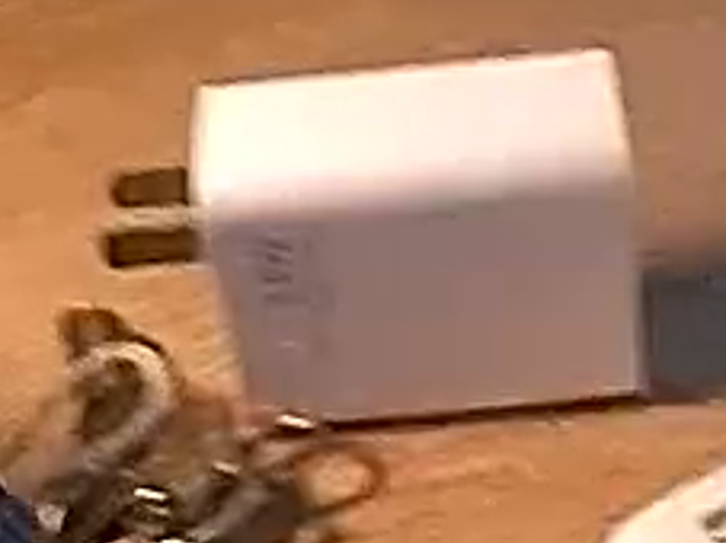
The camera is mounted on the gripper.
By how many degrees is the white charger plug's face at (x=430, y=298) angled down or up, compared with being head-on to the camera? down by 40 degrees
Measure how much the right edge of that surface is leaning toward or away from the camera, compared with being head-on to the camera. away by 2 degrees
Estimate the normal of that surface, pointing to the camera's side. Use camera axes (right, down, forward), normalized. (0.00, 0.63, -0.77)
